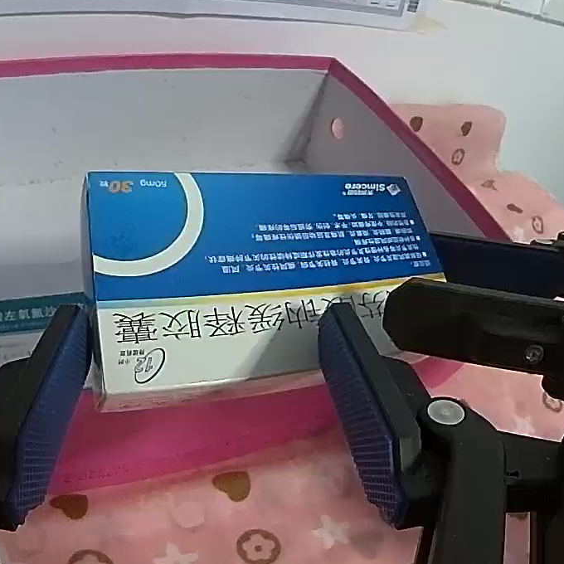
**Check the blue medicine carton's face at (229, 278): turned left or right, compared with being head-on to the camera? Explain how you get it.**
Normal (right, down, forward): [0.36, -0.42, -0.83]
Result: right

